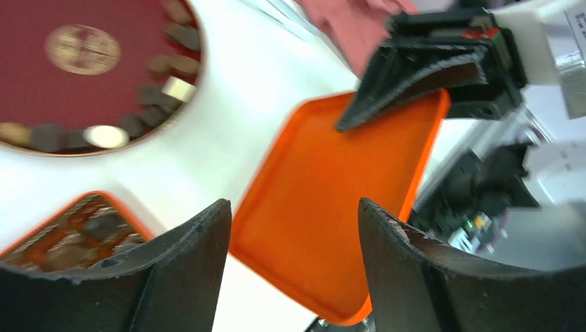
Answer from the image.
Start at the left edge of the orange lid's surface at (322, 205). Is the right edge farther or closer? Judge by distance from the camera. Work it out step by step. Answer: Normal (right, down, forward): (-0.63, -0.51, -0.59)
Result: Closer
